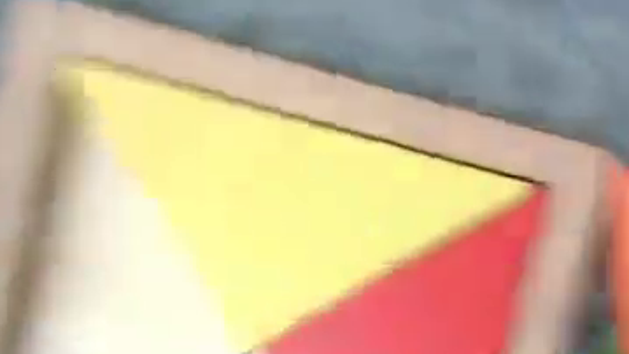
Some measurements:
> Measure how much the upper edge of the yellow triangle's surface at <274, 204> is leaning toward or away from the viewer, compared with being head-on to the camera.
away by 5 deg
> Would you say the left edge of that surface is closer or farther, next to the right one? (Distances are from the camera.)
farther
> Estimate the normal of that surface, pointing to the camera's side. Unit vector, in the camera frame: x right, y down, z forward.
(-0.26, -0.11, -0.96)
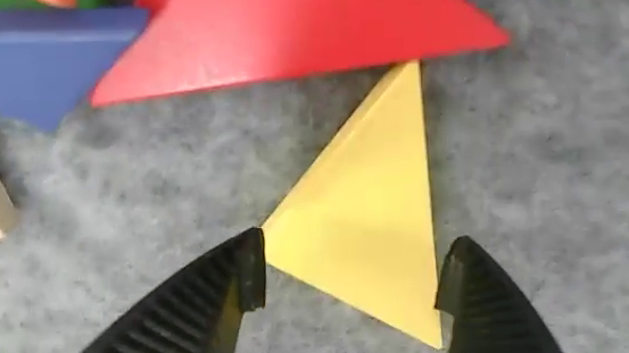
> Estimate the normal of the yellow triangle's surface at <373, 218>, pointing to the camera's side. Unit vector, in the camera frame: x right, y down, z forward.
(0.03, 0.55, -0.84)
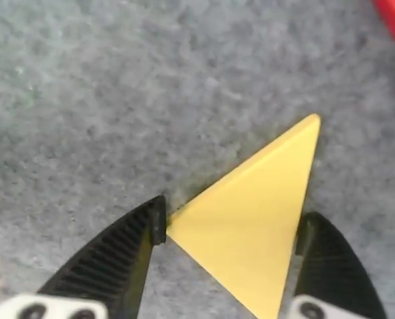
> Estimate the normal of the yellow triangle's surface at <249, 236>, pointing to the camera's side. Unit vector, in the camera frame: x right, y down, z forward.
(-0.08, 0.44, -0.89)
